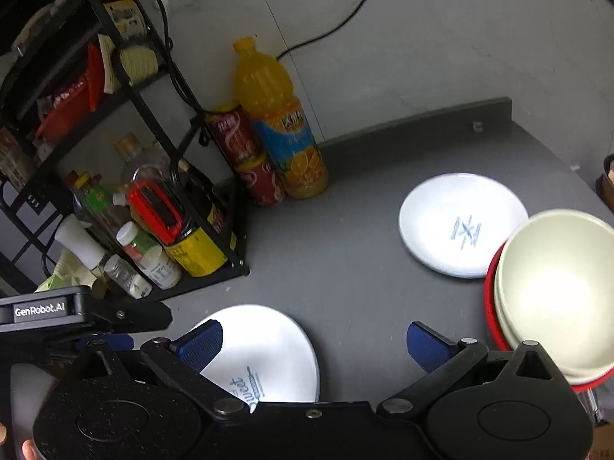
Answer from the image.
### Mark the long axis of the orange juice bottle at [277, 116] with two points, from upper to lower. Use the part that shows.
[241, 38] and [311, 196]

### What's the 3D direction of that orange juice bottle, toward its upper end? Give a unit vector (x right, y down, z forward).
x=-0.34, y=-0.73, z=-0.59

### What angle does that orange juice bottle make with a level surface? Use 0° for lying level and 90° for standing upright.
84 deg

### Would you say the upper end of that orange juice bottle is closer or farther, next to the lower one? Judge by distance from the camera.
Closer

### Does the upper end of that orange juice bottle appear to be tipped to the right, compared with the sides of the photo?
Nope

